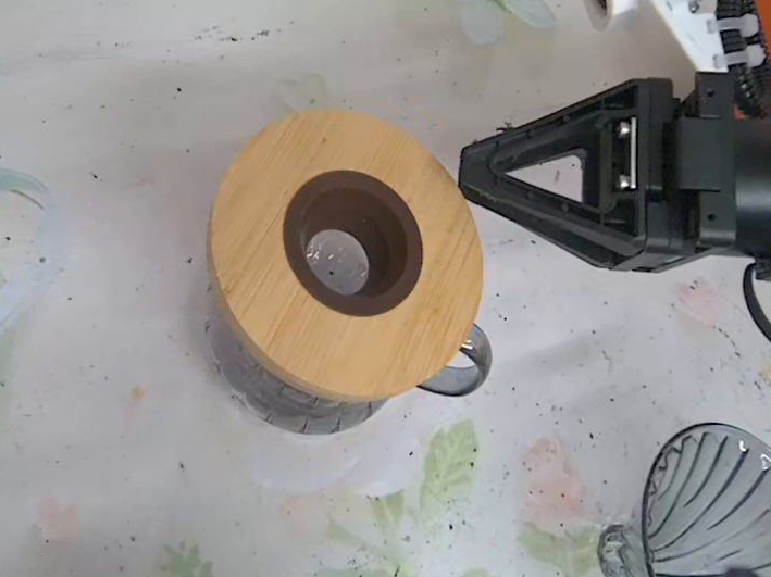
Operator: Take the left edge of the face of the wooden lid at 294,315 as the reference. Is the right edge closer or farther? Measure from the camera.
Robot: farther
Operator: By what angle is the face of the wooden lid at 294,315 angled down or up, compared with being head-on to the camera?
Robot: up by 18 degrees
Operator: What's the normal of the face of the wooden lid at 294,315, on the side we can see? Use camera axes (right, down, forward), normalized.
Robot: x=0.37, y=-0.33, z=-0.87
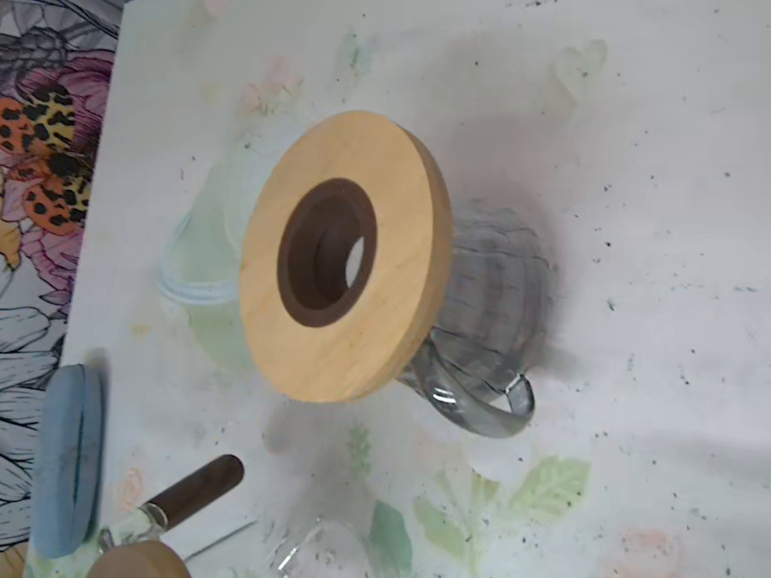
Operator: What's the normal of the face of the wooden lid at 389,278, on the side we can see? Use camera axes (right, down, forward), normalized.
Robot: x=-0.71, y=-0.18, z=-0.68
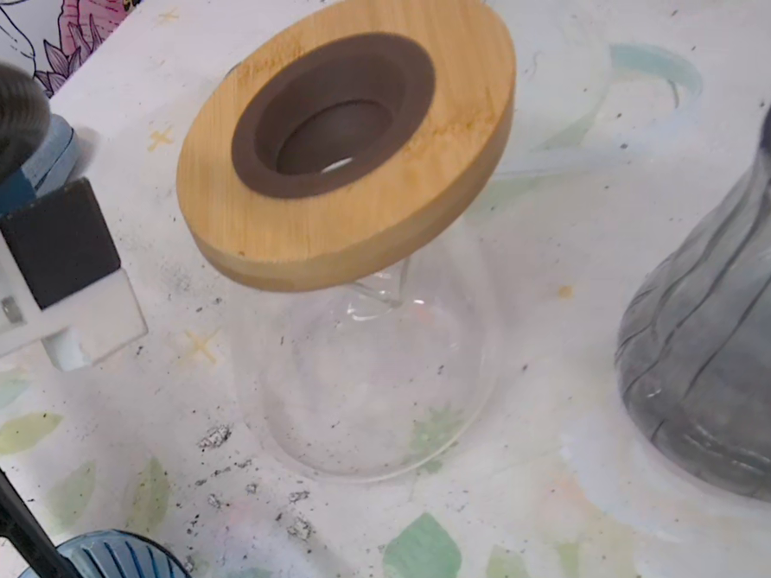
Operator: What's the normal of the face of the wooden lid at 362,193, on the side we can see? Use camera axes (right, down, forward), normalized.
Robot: x=-0.16, y=-0.66, z=-0.73
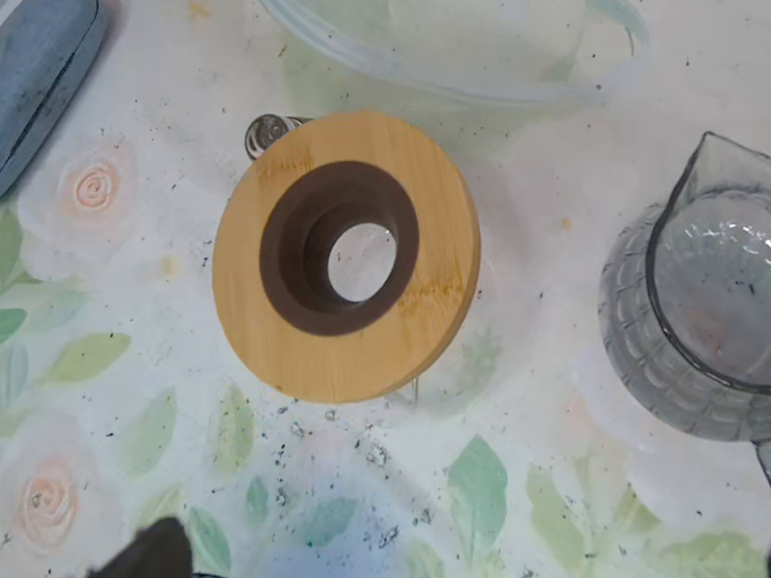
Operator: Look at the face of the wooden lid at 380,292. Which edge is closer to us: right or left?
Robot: right
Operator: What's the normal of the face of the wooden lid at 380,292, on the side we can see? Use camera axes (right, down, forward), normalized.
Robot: x=-0.34, y=-0.17, z=-0.93
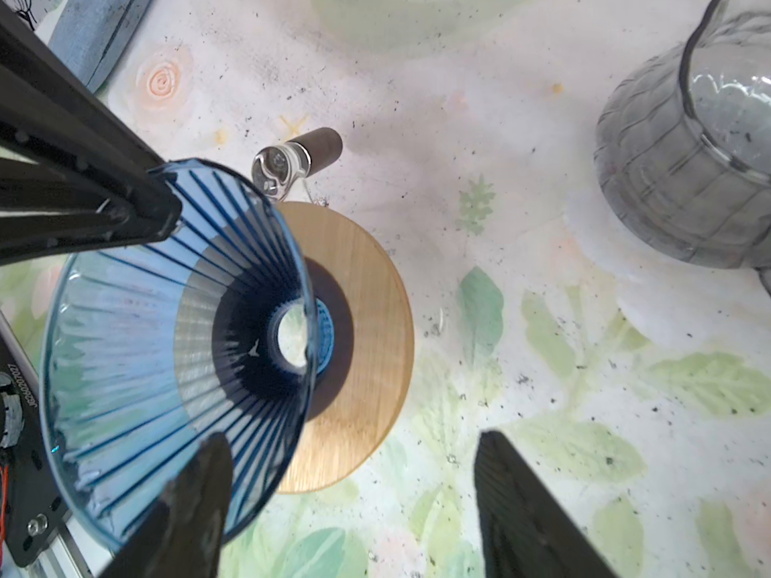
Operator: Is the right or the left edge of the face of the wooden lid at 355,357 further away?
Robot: left
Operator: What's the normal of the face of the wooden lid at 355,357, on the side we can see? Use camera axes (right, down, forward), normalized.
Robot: x=-0.25, y=-0.04, z=-0.97
